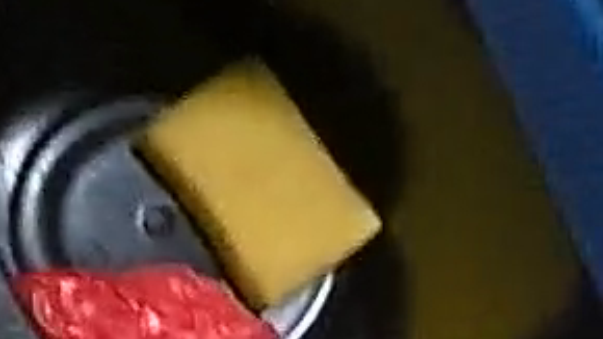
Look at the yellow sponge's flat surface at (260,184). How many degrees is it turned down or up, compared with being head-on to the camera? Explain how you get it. Normal (right, down, forward): x=0.24, y=-0.12, z=-0.96
Result: Up by 6 degrees.
